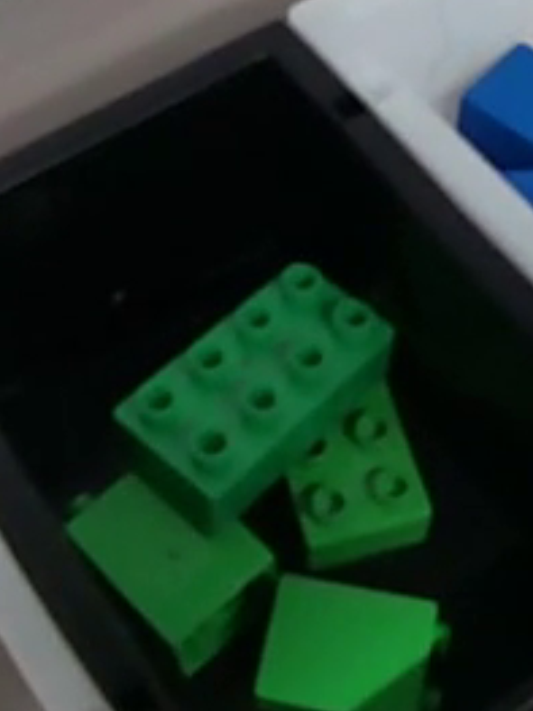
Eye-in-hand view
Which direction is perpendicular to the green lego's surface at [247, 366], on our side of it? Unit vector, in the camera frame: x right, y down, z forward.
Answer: x=0.08, y=-0.56, z=-0.82
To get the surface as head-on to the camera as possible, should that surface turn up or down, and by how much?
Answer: turn it down by 34 degrees
